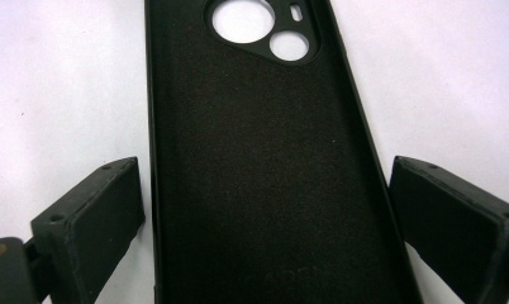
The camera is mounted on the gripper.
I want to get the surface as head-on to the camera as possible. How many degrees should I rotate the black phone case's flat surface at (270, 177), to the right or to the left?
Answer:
turn it left by 7 degrees
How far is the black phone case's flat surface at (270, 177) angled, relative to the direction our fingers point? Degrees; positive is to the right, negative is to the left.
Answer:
0
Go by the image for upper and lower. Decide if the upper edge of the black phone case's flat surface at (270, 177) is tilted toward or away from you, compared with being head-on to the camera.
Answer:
away
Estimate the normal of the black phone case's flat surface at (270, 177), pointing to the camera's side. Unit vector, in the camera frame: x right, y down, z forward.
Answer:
(0.06, -0.31, -0.95)
